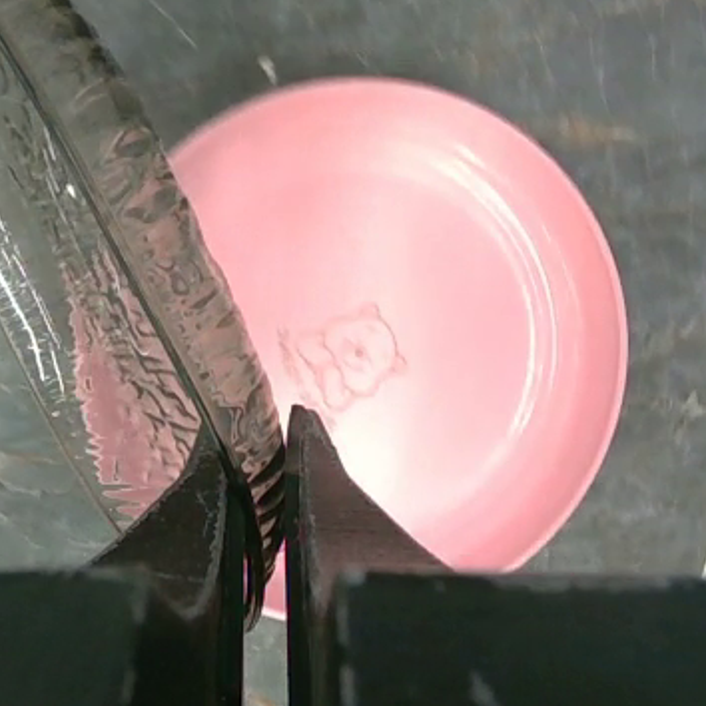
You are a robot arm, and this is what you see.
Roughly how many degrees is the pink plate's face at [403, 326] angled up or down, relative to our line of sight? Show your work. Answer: Normal (right, down, forward): [0.18, 0.19, -0.96]
Result: Down by 9 degrees
